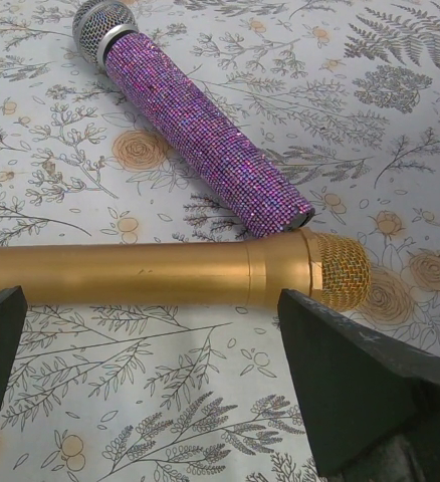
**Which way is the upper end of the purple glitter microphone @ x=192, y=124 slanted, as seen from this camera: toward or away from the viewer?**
away from the viewer

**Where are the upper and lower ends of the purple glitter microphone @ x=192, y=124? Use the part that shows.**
x=80, y=6 and x=293, y=233

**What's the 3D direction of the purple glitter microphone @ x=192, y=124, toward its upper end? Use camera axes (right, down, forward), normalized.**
x=-0.61, y=-0.73, z=0.30

